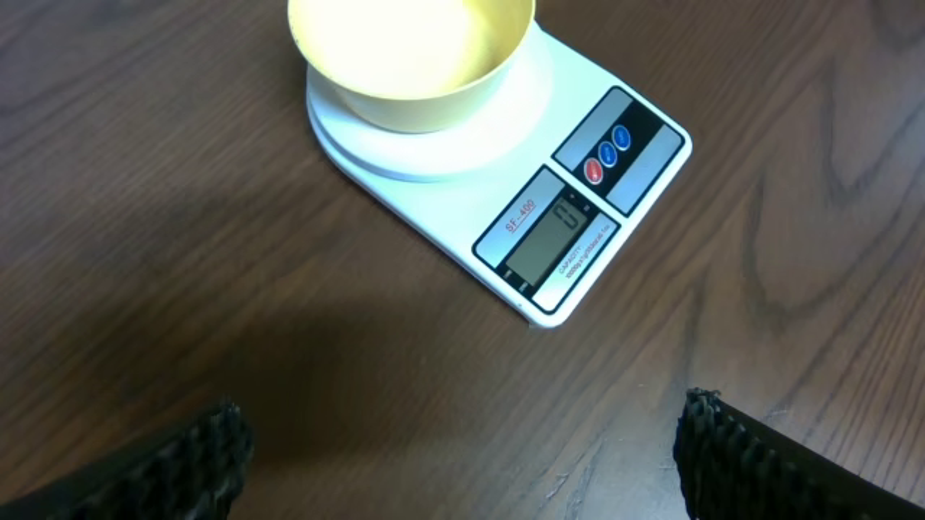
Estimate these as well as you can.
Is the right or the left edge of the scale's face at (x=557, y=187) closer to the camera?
Left

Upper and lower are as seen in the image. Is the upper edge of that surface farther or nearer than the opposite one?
Farther

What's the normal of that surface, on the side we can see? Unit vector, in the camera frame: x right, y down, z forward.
(0.07, -0.28, -0.96)

